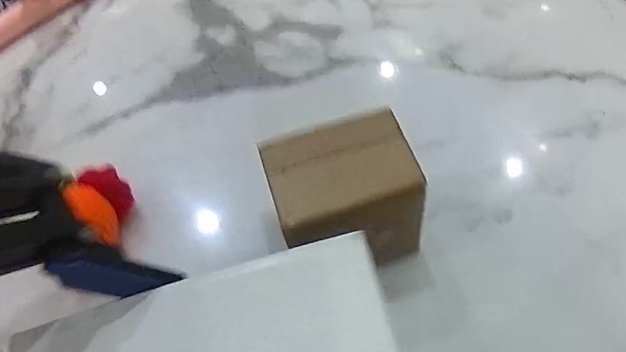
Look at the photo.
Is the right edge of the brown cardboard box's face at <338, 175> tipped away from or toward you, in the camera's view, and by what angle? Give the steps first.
Normal (right, down, forward): (-0.12, -0.57, -0.81)
Result: Toward me by 5 degrees.
